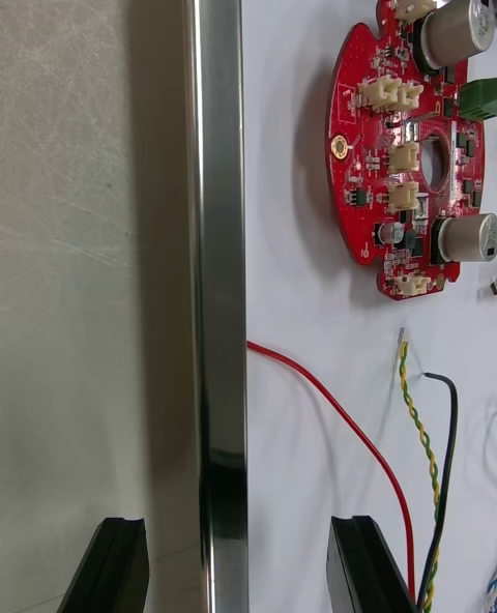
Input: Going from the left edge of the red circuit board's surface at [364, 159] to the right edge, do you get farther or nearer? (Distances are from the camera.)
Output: farther
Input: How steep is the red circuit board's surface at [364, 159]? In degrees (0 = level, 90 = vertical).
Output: 3 degrees
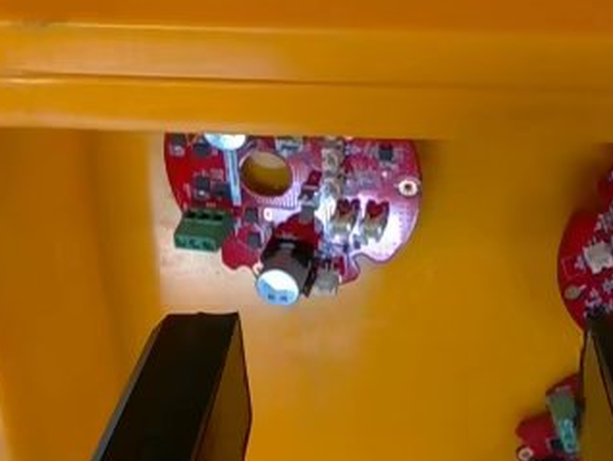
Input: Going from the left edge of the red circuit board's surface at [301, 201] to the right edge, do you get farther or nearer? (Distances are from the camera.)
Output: nearer
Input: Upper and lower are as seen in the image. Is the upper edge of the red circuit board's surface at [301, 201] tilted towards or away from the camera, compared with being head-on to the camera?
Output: towards
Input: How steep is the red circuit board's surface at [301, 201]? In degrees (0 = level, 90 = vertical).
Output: 9 degrees
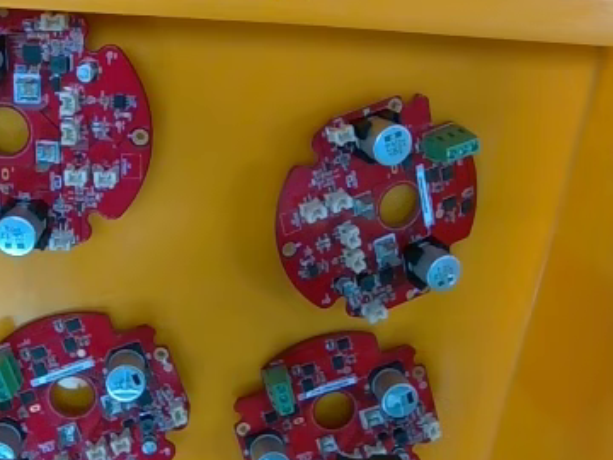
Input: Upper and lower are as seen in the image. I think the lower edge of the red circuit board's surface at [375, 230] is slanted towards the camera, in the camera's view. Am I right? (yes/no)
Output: no
